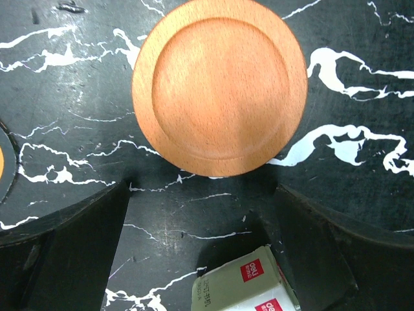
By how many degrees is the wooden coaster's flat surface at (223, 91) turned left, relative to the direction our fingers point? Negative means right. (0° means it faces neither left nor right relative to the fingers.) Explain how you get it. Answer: Normal (right, down, forward): x=0.00, y=0.27, z=-0.96
Fingers: x=0.00, y=-0.76, z=0.65
Result: 1
